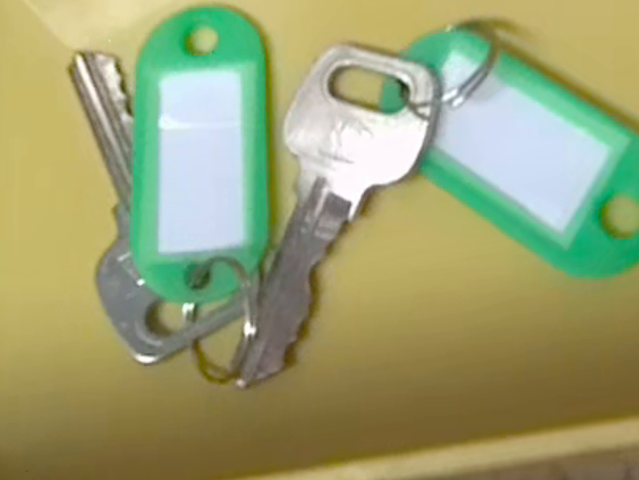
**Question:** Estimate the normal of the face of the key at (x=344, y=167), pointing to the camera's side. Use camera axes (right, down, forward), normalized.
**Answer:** [-0.32, -0.27, -0.91]

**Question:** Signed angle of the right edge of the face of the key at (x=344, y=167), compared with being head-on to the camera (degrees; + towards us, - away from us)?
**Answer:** 18

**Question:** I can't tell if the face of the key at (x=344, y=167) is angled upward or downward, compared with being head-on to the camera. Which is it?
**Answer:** Up.

